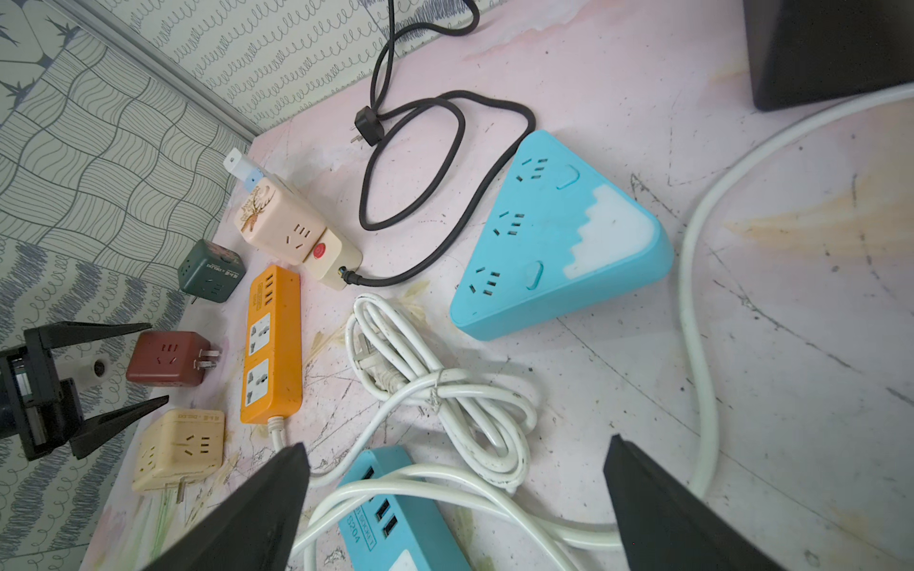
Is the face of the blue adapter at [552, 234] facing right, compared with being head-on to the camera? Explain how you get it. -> Normal (right, down, forward): x=-0.62, y=-0.41, z=-0.67
Result: No.
